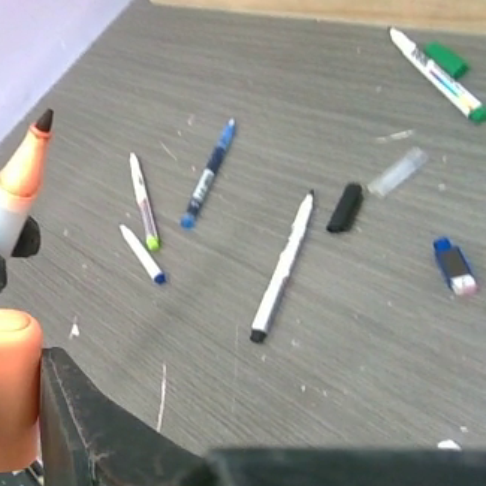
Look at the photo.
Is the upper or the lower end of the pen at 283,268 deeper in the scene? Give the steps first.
Ends: lower 254,342; upper 314,191
Axis, upper to lower (right, down, forward): (-0.32, 0.81, -0.50)
Result: upper

